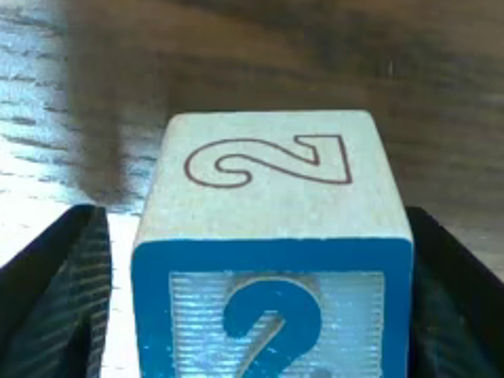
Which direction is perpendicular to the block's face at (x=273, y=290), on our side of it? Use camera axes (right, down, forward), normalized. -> (-0.03, 0.42, -0.91)
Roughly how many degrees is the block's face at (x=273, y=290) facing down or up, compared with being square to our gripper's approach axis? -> up by 17 degrees
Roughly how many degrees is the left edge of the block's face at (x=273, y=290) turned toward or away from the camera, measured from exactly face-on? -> 0 degrees
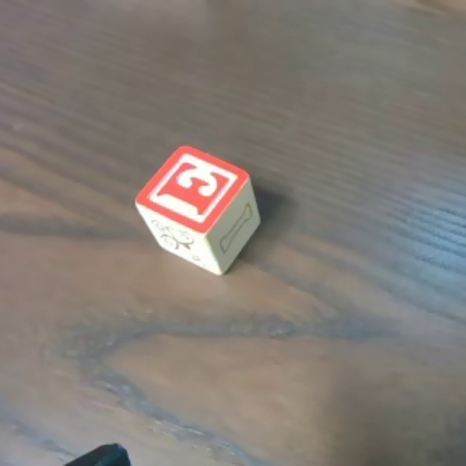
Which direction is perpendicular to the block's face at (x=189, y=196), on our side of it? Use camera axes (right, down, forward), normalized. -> (-0.20, -0.50, -0.84)
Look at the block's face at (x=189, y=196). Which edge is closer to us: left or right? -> right
